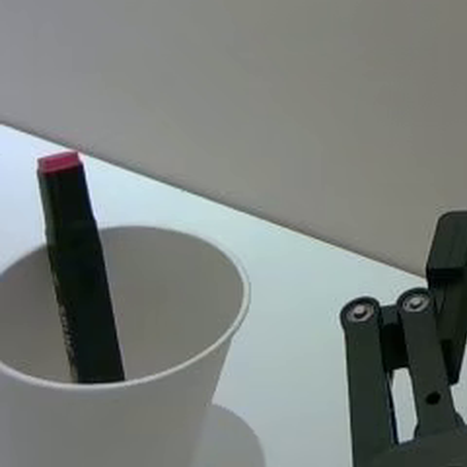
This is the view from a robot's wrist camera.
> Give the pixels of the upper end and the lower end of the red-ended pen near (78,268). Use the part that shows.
(59,153) and (98,389)
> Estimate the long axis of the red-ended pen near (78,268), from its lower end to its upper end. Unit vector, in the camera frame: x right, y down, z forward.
(-0.19, -0.95, -0.26)
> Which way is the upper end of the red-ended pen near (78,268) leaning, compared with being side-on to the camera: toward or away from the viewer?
toward
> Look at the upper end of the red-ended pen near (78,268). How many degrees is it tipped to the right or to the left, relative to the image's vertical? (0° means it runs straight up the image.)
left by 9 deg
